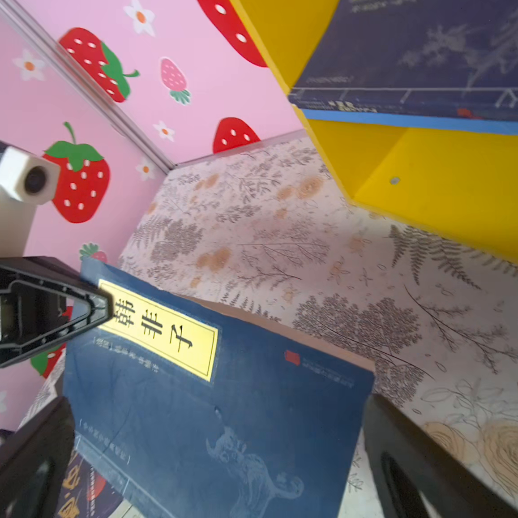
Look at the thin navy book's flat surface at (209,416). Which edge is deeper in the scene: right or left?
The left edge.

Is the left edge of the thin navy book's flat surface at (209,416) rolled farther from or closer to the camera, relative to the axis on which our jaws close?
Farther.

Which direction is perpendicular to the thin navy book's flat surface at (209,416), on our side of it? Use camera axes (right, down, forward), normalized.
x=-0.33, y=0.01, z=-0.94

